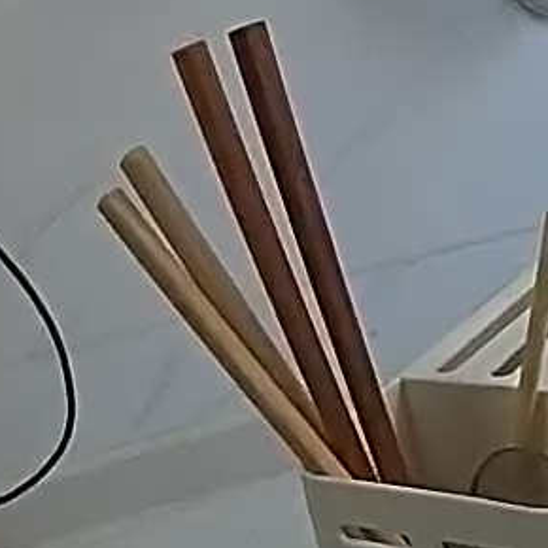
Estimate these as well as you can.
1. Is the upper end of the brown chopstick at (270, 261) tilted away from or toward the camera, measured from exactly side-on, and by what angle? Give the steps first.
Ends: upper (187, 44); lower (359, 477)
Axis, lower to upper (right, down, forward): (-0.36, -0.87, -0.34)
Result: 20 degrees toward the camera
